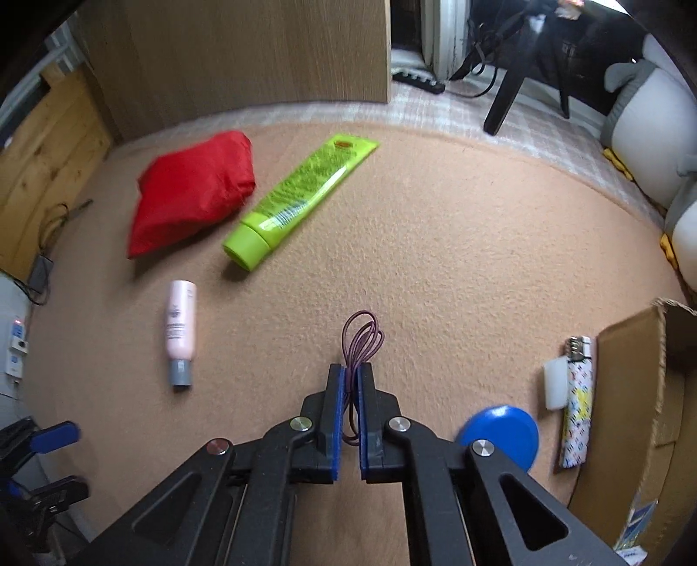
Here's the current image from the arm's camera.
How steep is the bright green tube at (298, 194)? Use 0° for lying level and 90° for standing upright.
7°
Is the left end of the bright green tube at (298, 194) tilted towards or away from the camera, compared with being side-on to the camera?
Towards the camera
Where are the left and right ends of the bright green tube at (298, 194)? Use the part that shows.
(234, 263) and (369, 133)
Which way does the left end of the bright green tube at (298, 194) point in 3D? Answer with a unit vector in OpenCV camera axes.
(-0.53, 0.75, -0.39)
